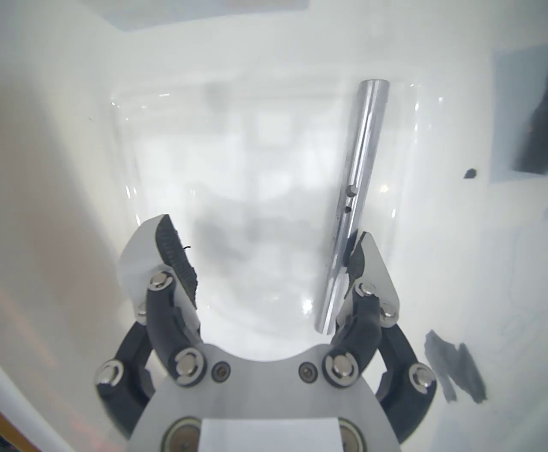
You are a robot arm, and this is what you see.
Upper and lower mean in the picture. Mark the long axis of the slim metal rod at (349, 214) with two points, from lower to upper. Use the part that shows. (324, 334) and (373, 79)
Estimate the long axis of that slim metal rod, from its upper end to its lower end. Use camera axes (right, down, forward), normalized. [-0.06, 0.93, 0.36]
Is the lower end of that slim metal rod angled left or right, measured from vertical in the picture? left
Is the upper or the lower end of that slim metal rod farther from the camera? lower
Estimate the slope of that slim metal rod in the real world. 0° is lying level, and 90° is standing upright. 1 deg
